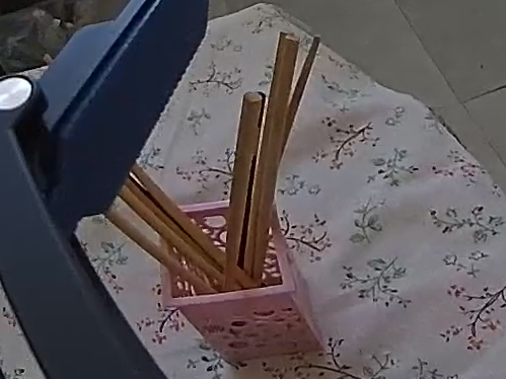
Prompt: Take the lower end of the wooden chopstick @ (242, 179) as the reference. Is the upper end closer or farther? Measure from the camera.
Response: Closer

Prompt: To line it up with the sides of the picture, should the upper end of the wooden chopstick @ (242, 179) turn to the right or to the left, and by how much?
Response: Turn it 8° left

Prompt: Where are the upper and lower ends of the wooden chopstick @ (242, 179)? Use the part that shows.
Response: (255, 91) and (231, 267)

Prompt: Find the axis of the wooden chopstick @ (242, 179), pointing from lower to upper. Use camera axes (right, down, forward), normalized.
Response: (0.14, -0.76, -0.64)

